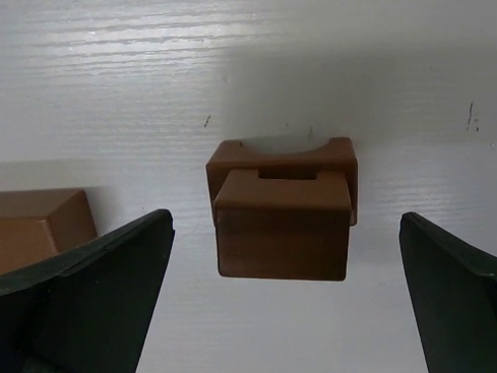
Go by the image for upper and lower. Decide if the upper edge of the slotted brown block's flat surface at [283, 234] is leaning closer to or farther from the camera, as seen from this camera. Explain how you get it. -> Normal (right, down, forward): [-0.17, 0.38, -0.91]
Result: Closer to the camera
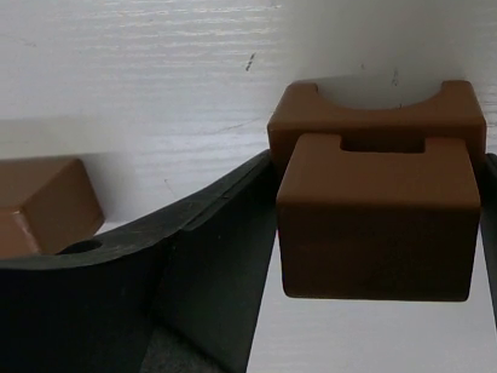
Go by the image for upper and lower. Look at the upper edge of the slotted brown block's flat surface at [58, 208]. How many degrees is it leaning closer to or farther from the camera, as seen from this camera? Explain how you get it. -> Normal (right, down, forward): [0.94, -0.03, -0.35]
Result: 0 degrees
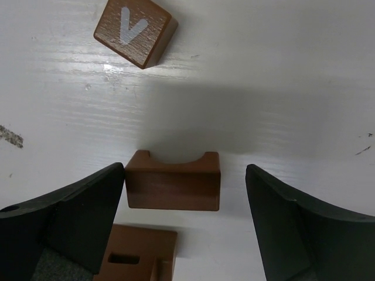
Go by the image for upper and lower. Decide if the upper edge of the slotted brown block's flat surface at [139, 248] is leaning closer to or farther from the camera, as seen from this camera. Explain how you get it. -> Normal (right, down, forward): [0.08, -0.94, -0.33]
Result: Farther from the camera
